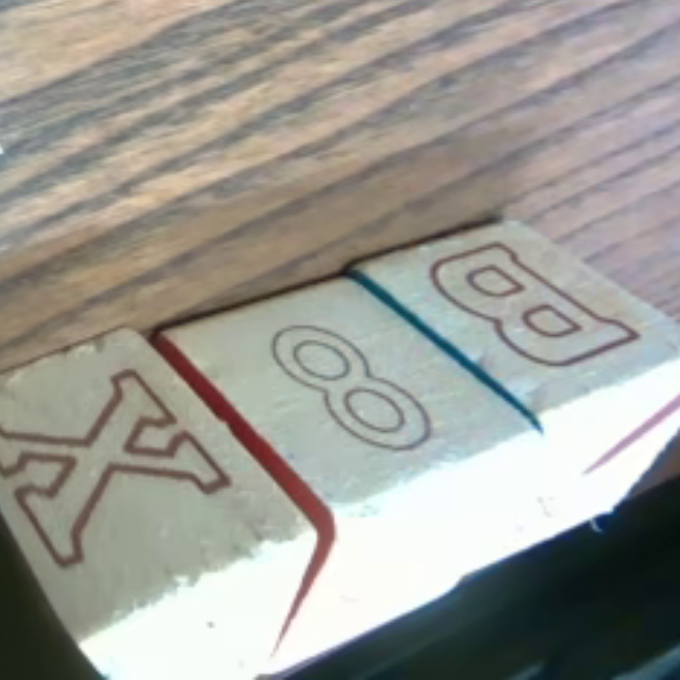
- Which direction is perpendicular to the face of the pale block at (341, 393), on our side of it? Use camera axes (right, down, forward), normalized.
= (0.30, -0.72, -0.63)
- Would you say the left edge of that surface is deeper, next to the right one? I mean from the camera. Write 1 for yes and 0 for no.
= 0
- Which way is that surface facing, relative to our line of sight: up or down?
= up
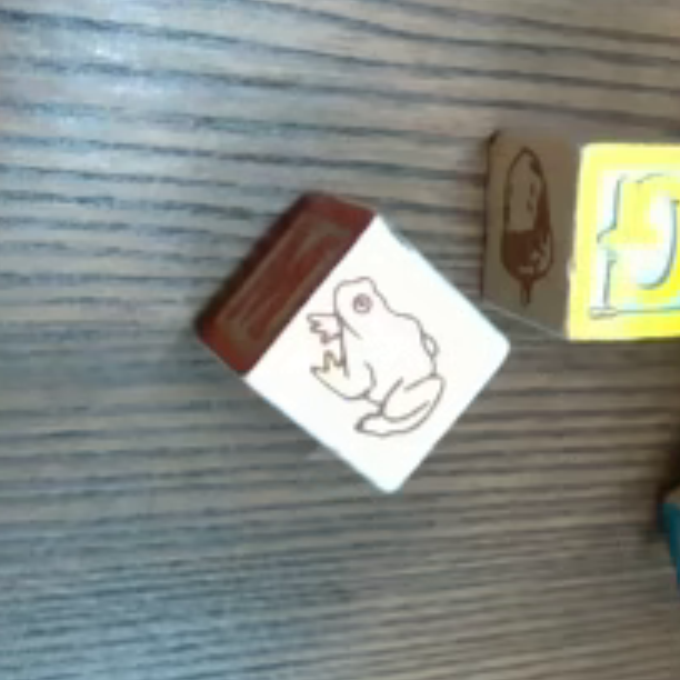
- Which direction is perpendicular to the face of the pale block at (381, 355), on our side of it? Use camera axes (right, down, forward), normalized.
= (0.32, 0.21, -0.92)
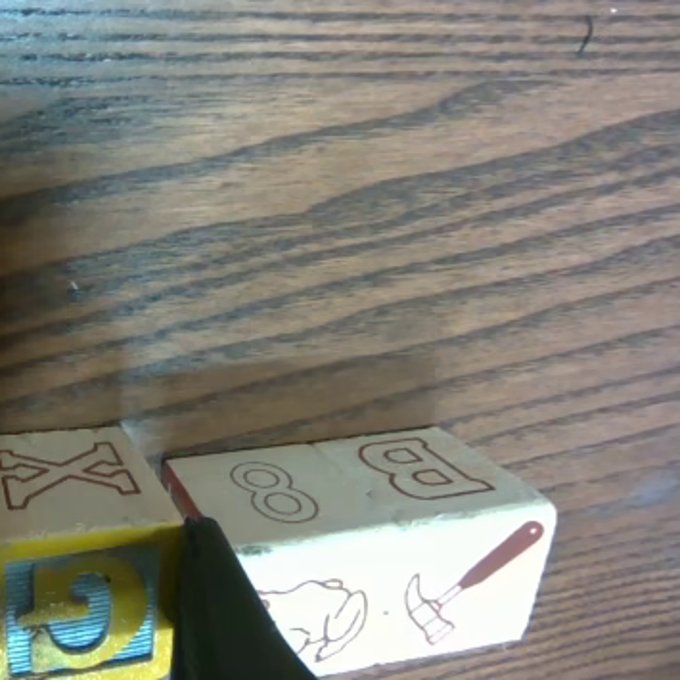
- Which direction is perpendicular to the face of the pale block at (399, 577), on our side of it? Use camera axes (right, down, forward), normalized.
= (0.55, 0.28, -0.79)
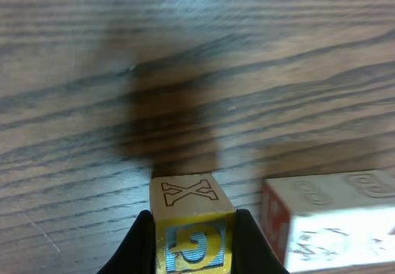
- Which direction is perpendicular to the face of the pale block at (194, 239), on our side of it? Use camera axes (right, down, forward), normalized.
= (0.16, 0.16, -0.97)
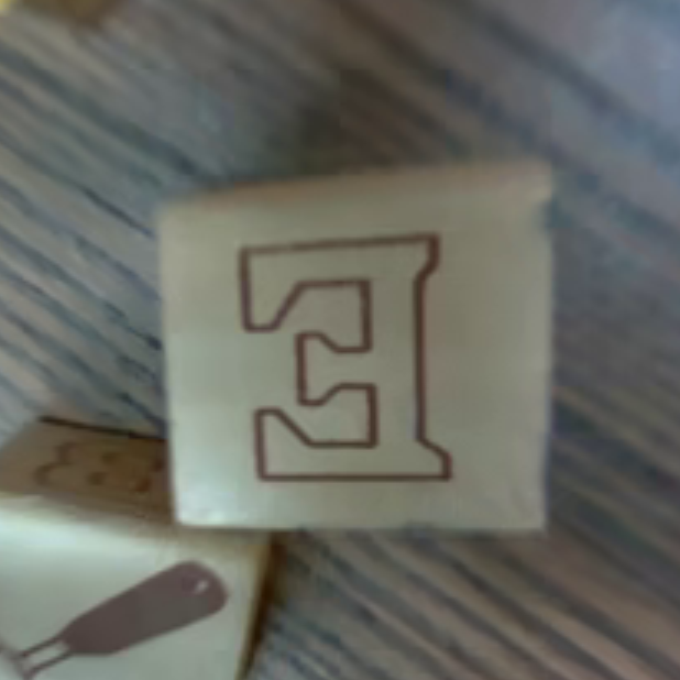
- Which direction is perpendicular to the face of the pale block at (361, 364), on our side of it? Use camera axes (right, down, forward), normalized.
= (-0.02, 0.14, -0.99)
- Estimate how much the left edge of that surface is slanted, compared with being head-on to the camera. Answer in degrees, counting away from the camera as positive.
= 0
